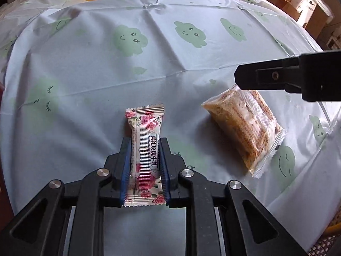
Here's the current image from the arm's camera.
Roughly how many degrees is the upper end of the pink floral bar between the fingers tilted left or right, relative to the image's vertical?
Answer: Left by 1 deg
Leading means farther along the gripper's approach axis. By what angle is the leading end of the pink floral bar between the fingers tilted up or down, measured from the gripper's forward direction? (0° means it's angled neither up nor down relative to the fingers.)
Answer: Up by 42 deg
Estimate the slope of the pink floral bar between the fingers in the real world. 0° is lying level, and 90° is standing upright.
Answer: 1 deg
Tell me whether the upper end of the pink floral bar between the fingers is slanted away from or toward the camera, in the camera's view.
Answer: Away
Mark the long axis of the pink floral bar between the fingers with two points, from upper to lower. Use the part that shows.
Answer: 144,104 and 145,206
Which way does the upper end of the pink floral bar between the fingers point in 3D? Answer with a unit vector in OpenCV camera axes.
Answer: x=-0.09, y=-0.92, z=0.39
